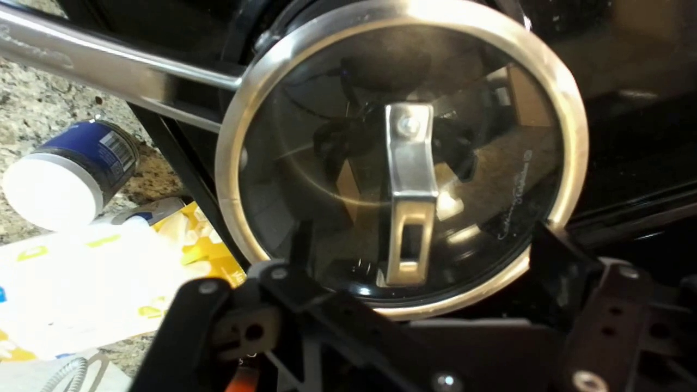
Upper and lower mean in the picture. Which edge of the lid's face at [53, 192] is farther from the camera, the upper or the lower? Lower.
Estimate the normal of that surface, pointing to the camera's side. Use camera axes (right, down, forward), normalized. x=0.03, y=0.50, z=-0.87
